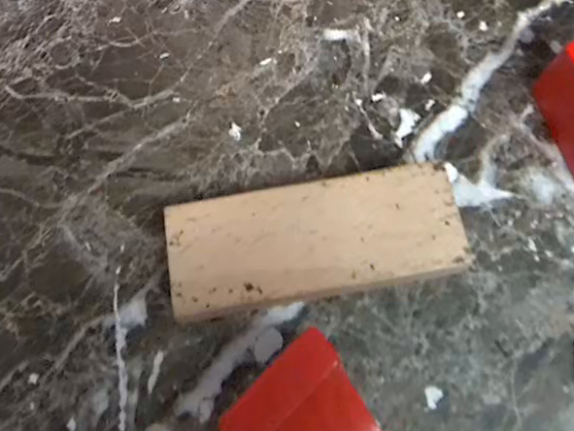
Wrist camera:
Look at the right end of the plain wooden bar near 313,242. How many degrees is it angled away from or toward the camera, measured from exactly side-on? 5 degrees away
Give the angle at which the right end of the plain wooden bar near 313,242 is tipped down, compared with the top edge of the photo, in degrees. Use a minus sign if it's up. -11
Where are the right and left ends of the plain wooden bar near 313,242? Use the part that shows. 461,213 and 167,270
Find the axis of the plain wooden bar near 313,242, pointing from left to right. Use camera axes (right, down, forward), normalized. (0.98, -0.18, 0.06)
